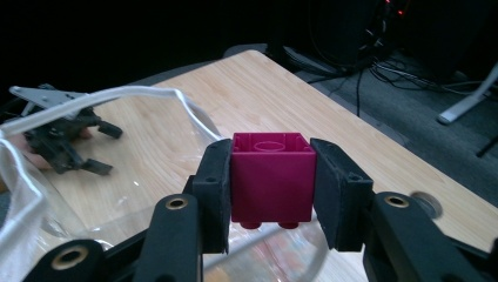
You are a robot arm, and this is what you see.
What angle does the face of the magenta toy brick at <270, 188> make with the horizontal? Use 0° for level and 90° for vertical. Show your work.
Normal (right, down, forward): (-0.01, 0.22, -0.97)
Up: (0.02, -0.67, -0.74)
Result: 55 degrees

